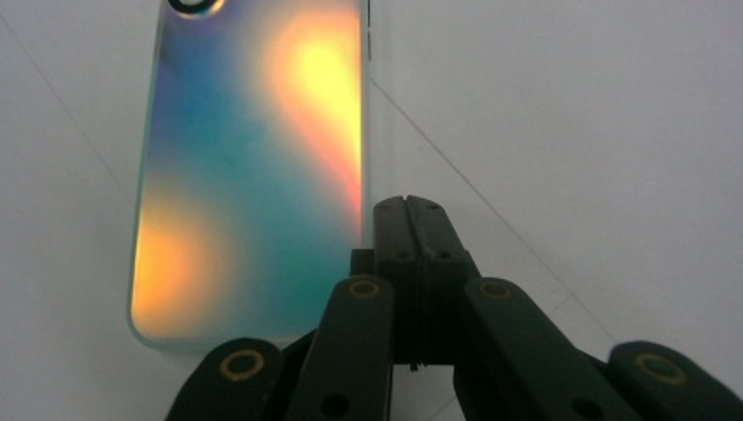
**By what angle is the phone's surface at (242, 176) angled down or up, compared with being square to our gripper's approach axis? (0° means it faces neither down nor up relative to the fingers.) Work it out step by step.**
Normal (right, down, forward): (-0.05, -0.19, -0.98)
Fingers: (-0.01, -0.30, 0.96)
Result: up by 28 degrees

